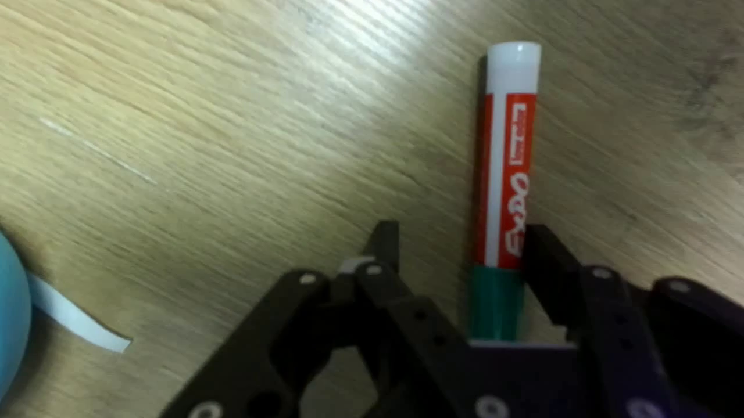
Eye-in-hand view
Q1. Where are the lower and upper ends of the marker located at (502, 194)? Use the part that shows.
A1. (490, 341) and (514, 41)

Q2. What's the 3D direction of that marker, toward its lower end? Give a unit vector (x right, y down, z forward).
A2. (-0.04, 0.99, 0.13)

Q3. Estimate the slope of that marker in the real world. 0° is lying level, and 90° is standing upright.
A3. 2 degrees

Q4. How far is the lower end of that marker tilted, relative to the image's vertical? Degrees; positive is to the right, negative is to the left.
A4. -4

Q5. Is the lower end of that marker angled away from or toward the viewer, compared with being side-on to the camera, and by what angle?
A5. 5 degrees away

